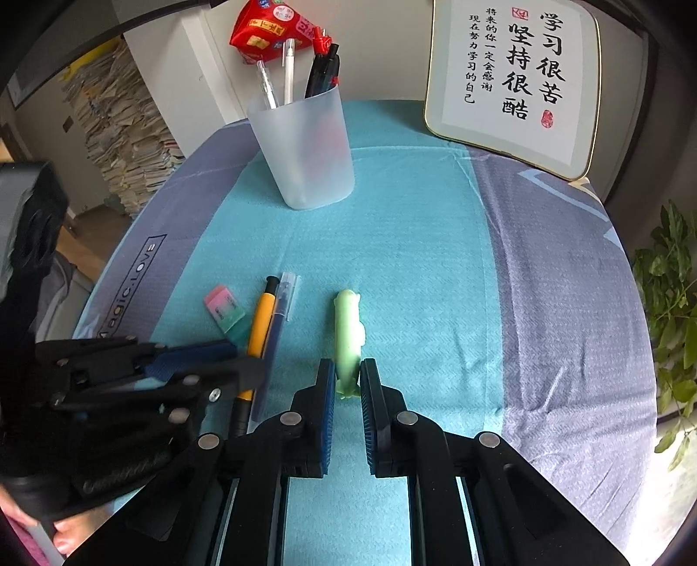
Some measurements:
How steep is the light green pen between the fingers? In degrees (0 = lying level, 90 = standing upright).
10 degrees
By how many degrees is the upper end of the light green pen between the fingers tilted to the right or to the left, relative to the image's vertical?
2 degrees to the left
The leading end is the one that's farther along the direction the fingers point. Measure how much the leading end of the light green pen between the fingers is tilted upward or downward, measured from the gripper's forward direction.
35 degrees upward
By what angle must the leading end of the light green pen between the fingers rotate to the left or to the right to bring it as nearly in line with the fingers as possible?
turn it 2 degrees to the right
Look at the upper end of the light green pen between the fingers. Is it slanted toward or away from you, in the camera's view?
away from me
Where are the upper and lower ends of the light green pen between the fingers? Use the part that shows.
(345, 289) and (349, 397)
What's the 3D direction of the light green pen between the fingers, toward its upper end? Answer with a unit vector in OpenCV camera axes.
[-0.03, -0.72, 0.69]
